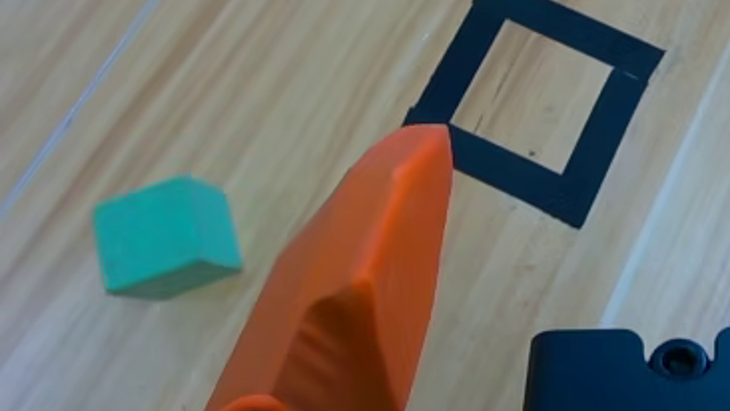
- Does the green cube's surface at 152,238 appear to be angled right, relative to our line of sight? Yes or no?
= No
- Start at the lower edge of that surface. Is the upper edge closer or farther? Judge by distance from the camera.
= Farther
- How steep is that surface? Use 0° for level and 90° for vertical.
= 1 deg
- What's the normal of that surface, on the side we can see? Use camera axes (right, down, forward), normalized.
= [-0.28, -0.20, -0.94]
